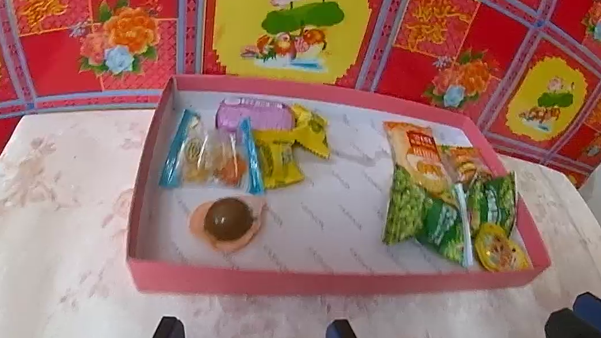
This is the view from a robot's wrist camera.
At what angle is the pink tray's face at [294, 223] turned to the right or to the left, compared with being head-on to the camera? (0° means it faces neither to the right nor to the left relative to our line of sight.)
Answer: right by 16°
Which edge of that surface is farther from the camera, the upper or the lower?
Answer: upper
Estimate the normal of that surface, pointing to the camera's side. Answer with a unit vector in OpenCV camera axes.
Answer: [0.23, -0.71, -0.67]
